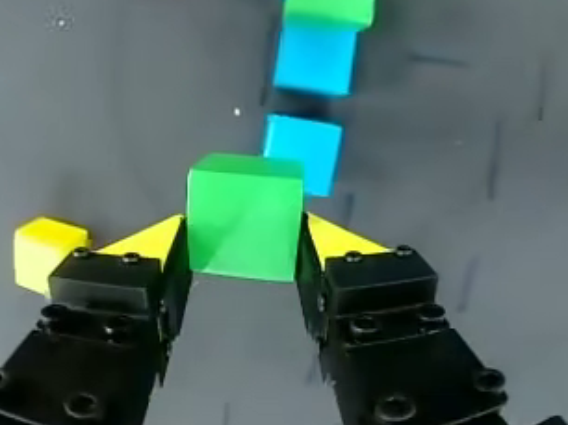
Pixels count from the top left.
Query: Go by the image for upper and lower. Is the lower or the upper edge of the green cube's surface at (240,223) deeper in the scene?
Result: lower
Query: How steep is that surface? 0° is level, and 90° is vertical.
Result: 4°
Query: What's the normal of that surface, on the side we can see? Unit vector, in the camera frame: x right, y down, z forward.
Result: [-0.02, 0.29, -0.96]
